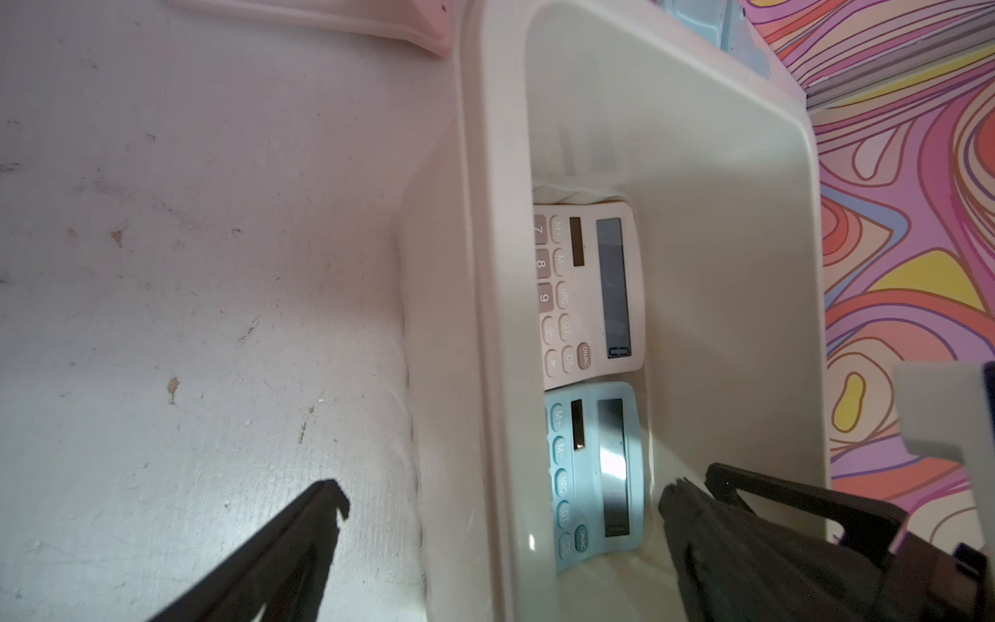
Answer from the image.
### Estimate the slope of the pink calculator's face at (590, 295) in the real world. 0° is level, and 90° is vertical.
7°

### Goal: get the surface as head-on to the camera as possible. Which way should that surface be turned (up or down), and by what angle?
Turn it 3° down

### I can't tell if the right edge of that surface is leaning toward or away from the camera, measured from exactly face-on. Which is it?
Away

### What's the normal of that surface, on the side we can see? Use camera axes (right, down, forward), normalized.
x=0.43, y=0.00, z=-0.90

